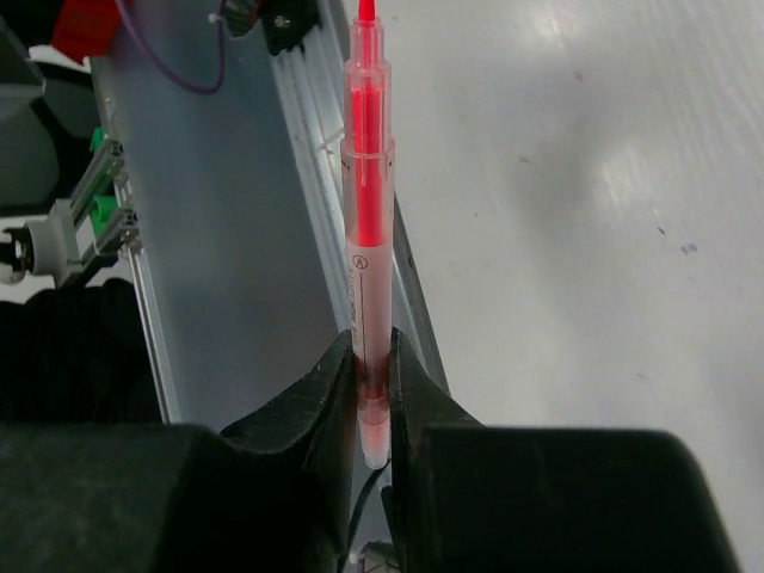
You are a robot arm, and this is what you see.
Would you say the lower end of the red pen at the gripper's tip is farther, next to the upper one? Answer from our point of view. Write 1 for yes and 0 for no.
1

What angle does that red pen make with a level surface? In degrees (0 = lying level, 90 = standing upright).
25°

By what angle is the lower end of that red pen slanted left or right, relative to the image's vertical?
1° right

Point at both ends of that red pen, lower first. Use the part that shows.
(375, 467) and (365, 0)

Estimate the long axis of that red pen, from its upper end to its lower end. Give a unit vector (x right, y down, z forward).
x=0.00, y=0.74, z=0.68

